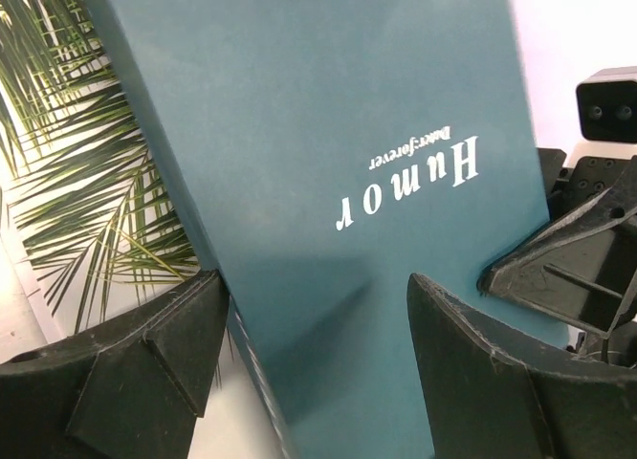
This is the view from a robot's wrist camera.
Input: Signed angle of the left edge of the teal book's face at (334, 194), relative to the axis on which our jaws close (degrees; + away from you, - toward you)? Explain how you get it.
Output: Normal (right, down, forward): [0.48, 0.08, -0.87]
Line between the fingertips: [1.00, 0.00, -0.04]
Result: -31
